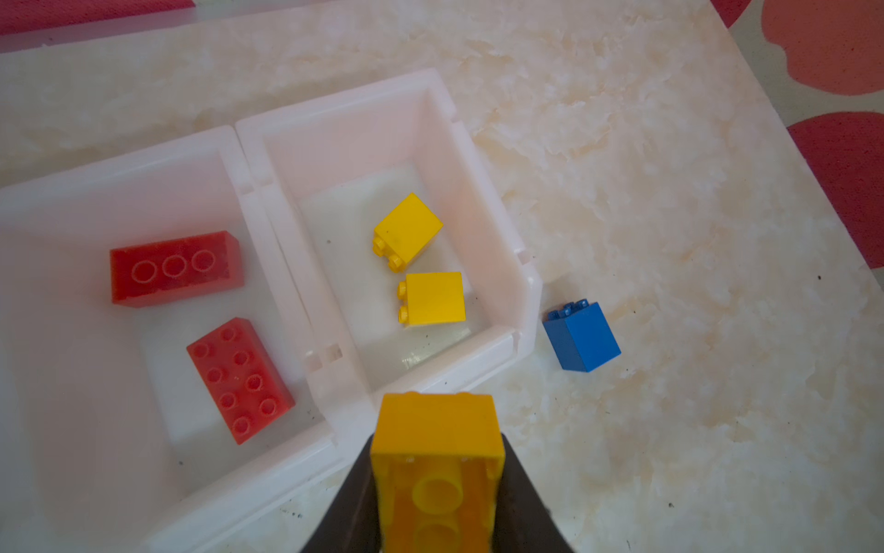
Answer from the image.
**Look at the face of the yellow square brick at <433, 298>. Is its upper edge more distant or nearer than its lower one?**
More distant.

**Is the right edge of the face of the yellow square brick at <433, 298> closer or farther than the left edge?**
Farther.

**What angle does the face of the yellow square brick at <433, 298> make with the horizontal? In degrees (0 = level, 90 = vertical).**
2 degrees.

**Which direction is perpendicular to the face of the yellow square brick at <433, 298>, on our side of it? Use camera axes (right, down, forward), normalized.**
(0.23, -0.21, -0.95)

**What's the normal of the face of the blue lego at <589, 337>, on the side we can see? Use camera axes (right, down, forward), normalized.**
(0.19, -0.21, -0.96)

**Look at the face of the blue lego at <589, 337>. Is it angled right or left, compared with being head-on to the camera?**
Right.

